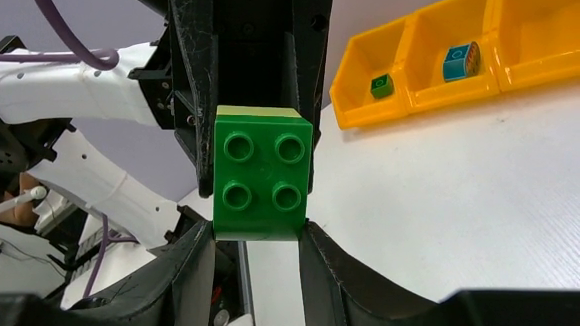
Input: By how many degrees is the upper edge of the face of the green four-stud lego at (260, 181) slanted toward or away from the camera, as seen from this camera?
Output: 16° toward.
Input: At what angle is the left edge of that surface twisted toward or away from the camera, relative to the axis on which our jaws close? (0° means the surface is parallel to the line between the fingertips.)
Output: 4° toward.
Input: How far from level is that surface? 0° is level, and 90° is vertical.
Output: 72°.
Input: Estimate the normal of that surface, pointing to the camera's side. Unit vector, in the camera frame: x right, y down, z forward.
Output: (0.13, 0.23, -0.96)
